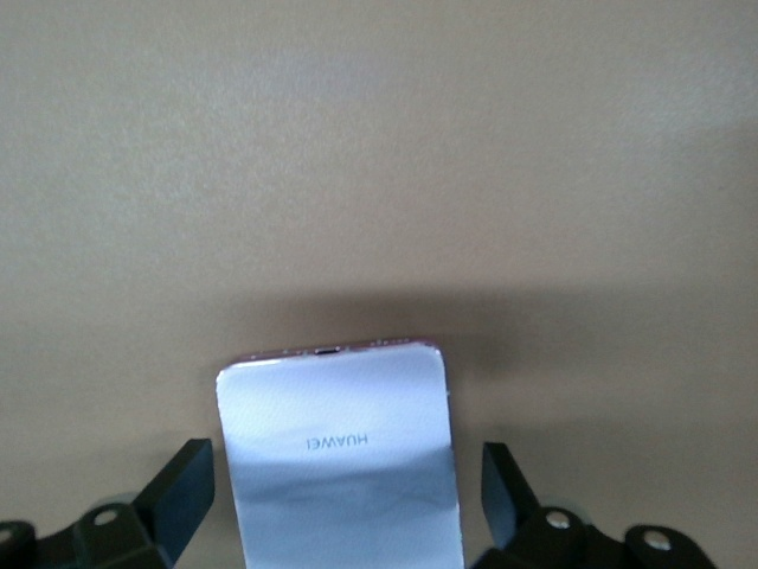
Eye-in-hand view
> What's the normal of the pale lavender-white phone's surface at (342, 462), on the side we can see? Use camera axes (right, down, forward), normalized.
[0.06, 0.09, -0.99]
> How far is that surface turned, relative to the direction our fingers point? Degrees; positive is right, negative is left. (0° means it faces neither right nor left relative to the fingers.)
3
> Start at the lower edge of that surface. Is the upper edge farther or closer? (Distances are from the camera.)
Closer.
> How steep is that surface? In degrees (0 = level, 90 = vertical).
0°.
